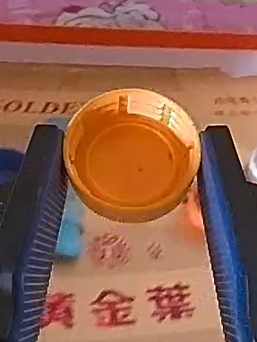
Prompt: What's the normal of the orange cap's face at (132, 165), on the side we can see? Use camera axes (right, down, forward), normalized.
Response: [0.01, -0.27, -0.96]

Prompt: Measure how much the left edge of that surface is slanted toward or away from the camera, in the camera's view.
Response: 1 degree toward the camera

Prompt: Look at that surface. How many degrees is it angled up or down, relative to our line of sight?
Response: 16 degrees up

